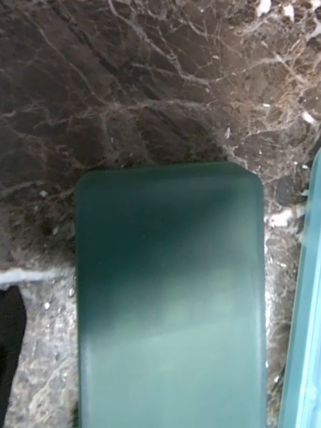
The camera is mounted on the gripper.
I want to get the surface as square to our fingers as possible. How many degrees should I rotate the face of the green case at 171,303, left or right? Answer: turn it 19° left
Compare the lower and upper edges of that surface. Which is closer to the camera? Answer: upper
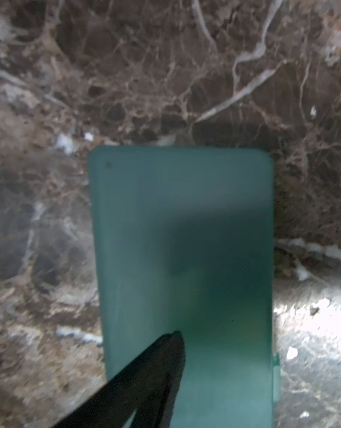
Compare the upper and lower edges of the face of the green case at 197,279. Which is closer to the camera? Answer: upper
